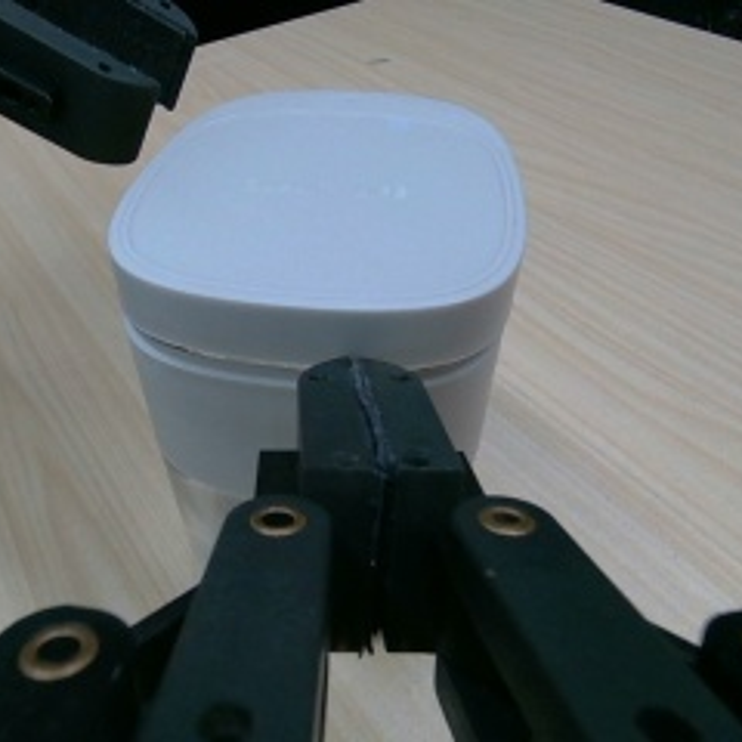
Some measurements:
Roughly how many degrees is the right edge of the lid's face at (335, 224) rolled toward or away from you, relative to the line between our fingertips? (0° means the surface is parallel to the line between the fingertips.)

toward me by 4°

